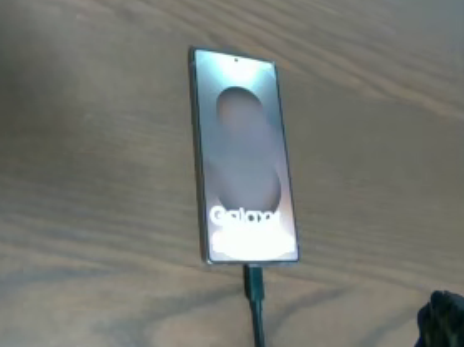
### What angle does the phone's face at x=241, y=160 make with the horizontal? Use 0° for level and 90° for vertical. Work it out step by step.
Normal (right, down, forward): [0.54, -0.26, -0.80]
Up: [0.55, -0.26, -0.80]
Result: 1 degree

